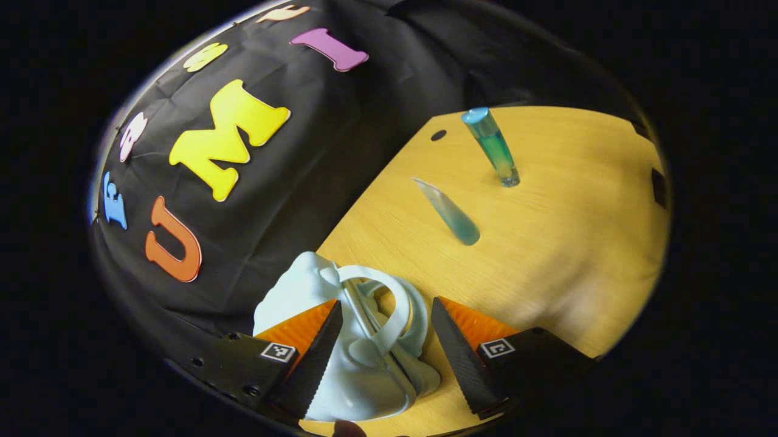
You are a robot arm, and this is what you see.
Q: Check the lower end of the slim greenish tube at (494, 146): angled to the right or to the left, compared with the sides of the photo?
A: Right.
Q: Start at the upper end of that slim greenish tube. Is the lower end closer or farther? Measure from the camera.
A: Farther.
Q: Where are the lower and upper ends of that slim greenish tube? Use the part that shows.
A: (512, 185) and (471, 109)
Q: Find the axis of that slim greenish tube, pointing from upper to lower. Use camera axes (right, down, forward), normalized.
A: [0.66, 0.44, 0.60]
